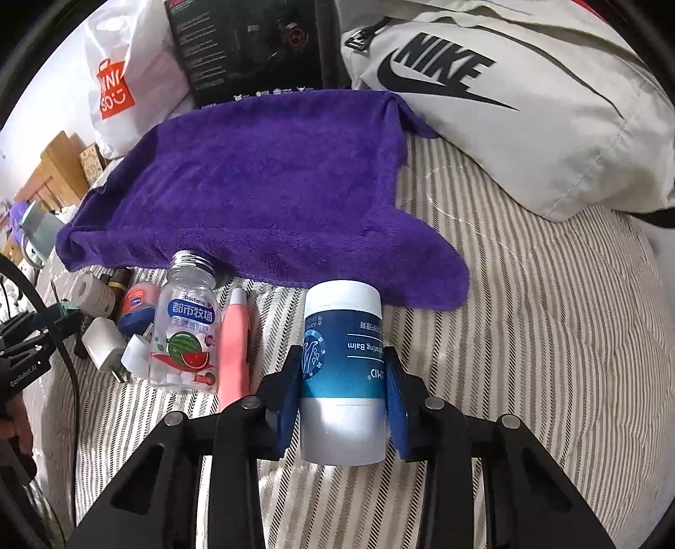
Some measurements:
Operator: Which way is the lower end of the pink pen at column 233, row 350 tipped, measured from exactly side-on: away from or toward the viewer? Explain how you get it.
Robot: Ends: lower column 231, row 412; upper column 240, row 288
Axis, upper to lower (right, down, forward): (0.06, 0.85, -0.53)
Result: toward the viewer
